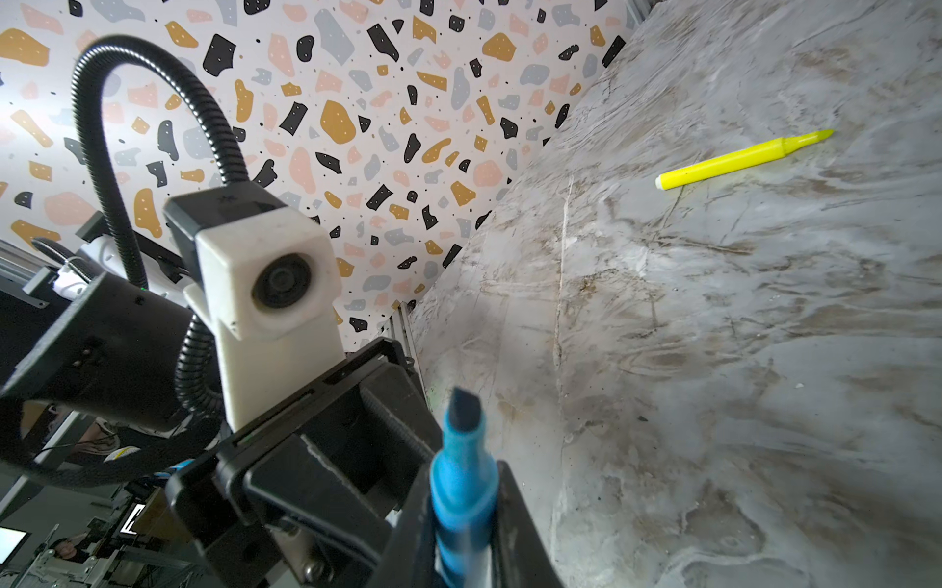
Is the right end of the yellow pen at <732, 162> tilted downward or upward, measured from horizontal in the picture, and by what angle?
17° upward
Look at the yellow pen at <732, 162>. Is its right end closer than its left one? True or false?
True
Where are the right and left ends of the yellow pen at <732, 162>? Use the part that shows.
<833, 132> and <655, 185>
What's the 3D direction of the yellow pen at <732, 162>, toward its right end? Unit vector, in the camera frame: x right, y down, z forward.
(0.60, -0.05, -0.80)
